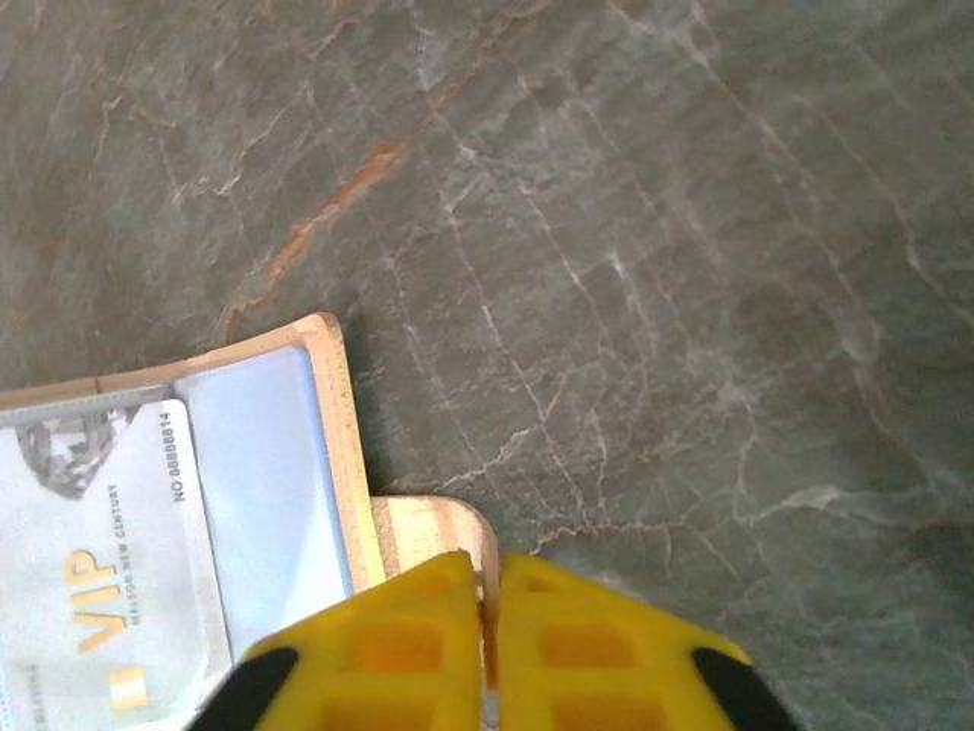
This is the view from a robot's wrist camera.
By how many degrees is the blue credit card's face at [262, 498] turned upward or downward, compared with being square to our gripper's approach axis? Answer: 19° upward
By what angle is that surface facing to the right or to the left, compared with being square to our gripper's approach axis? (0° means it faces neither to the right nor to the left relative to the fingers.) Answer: 34° to the left
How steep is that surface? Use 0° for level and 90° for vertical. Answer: 3°
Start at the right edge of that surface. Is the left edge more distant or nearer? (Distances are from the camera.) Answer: more distant
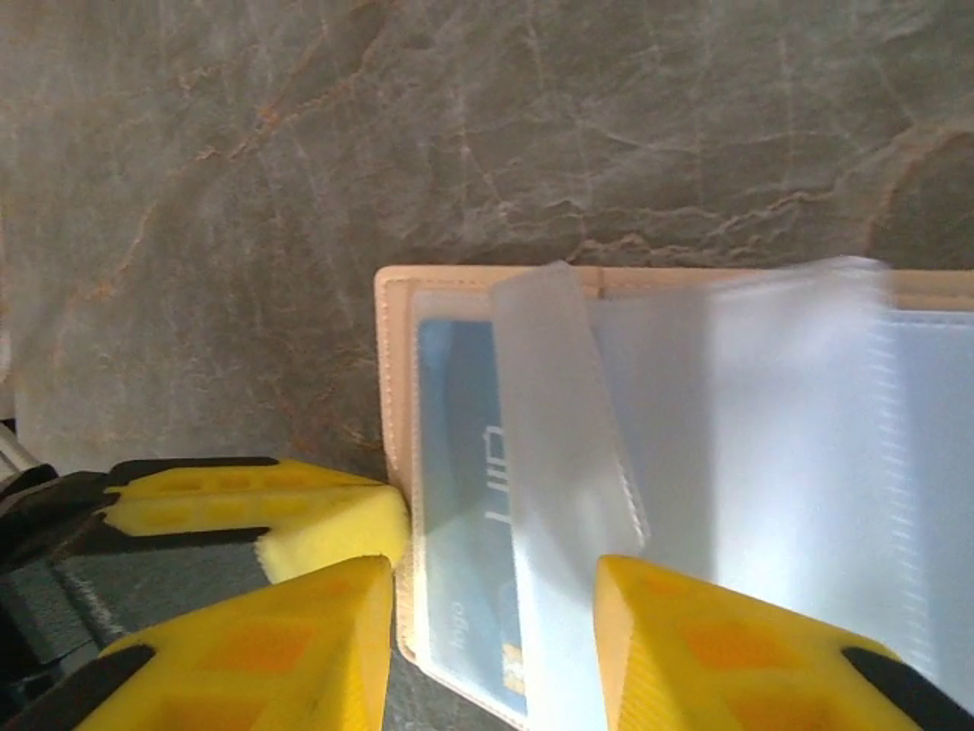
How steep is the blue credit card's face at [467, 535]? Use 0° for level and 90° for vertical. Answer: 3°
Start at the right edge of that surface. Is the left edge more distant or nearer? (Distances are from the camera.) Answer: more distant
